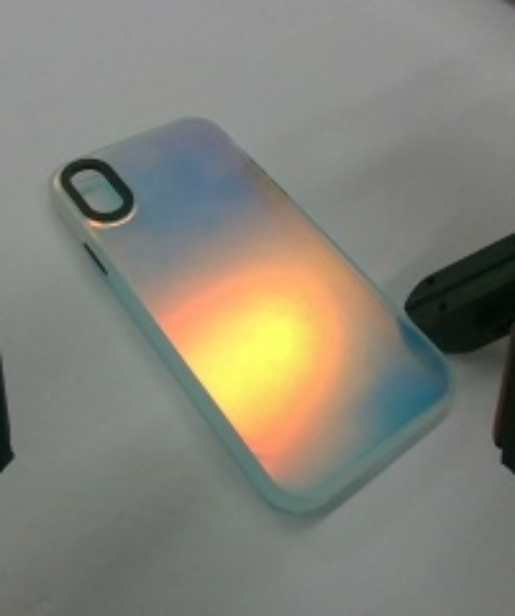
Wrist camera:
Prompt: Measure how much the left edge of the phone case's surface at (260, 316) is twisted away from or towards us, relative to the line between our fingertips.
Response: 7° towards us

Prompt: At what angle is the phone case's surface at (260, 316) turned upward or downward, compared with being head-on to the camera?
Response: 34° upward

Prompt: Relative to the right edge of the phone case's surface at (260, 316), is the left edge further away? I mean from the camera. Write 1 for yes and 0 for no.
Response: 0

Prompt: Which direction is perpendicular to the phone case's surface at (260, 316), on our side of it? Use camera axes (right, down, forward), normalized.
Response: [0.19, -0.56, -0.81]

